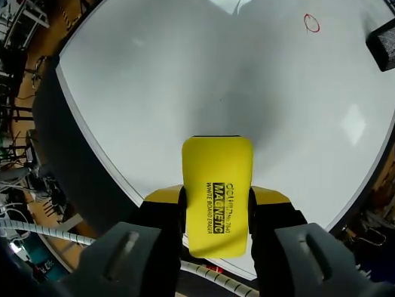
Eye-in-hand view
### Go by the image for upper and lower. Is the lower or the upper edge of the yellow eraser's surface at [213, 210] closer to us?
upper

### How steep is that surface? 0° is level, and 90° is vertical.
2°

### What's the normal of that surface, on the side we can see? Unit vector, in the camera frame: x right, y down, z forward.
x=-0.15, y=0.18, z=-0.97

